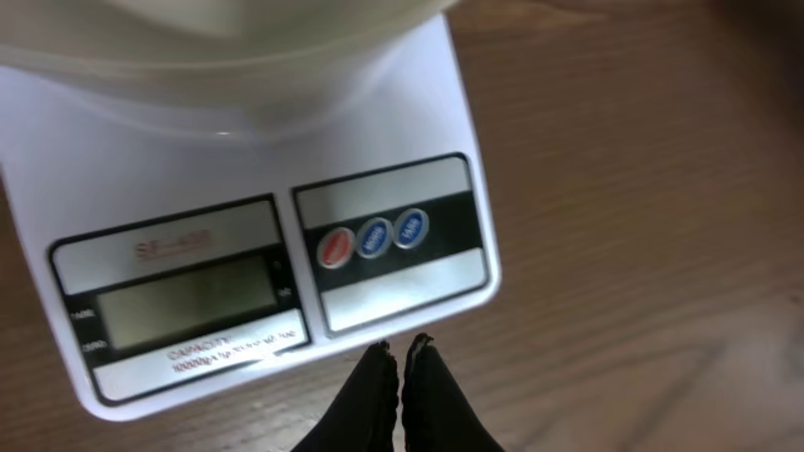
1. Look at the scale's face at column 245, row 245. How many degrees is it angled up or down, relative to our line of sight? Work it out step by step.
Normal (right, down, forward): (0.28, 0.07, -0.96)
Result: Down by 7°
